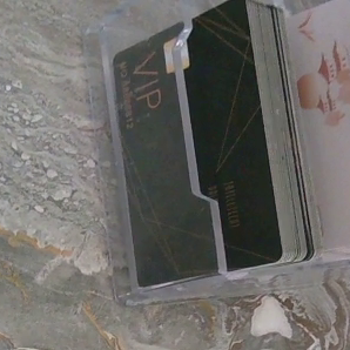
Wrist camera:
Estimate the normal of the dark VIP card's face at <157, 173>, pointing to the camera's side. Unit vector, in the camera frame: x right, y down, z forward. x=-0.68, y=-0.17, z=-0.71
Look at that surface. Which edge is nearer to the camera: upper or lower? Lower.
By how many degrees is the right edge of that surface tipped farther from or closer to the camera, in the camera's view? 46° closer.
